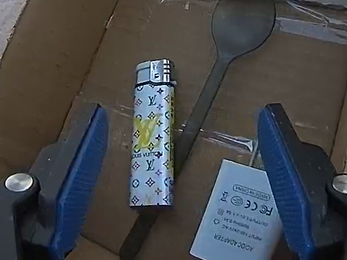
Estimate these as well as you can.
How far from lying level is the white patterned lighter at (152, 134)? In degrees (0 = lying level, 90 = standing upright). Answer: 1 degree.
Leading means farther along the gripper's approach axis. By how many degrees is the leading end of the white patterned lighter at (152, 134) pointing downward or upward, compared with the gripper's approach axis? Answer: Upward by 46 degrees.
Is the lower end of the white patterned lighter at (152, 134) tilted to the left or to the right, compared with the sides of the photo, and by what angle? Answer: To the left by 1 degree.
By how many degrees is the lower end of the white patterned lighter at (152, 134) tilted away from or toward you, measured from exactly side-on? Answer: Toward me by 11 degrees.
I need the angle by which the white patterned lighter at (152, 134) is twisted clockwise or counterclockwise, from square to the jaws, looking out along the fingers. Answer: 0 degrees.
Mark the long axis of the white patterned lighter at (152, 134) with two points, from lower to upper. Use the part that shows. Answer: (151, 209) and (155, 59)
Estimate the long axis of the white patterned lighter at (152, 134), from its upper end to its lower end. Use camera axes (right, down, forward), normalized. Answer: x=-0.01, y=0.98, z=-0.20
